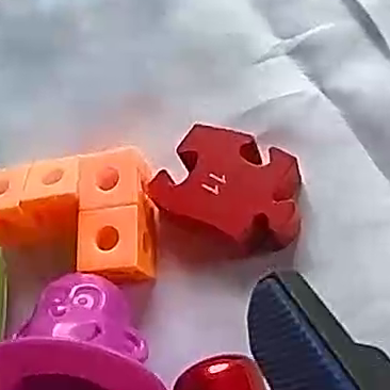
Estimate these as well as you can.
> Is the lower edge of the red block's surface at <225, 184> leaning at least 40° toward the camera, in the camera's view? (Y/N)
N
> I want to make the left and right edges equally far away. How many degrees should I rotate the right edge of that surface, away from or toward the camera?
turn it away from the camera by 13°
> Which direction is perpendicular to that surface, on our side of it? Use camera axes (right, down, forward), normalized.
x=-0.24, y=-0.42, z=-0.87
